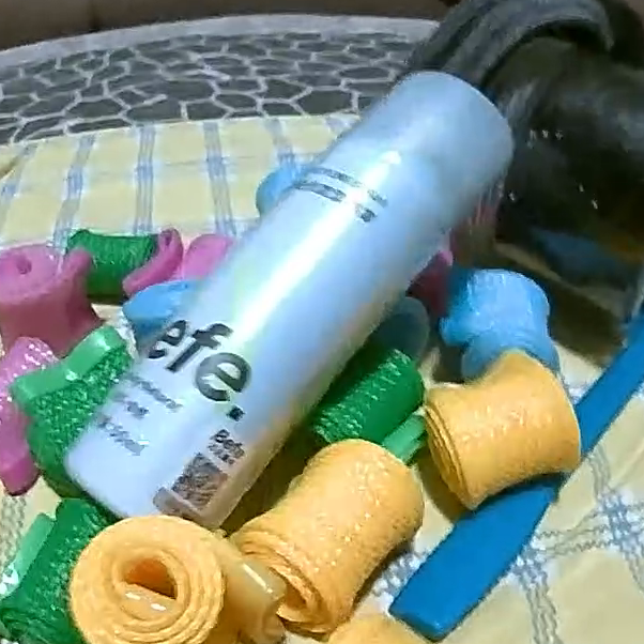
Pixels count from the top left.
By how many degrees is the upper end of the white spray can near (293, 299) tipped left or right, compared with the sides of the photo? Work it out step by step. Ends: upper (476, 90); lower (126, 524)
Result: 39° right
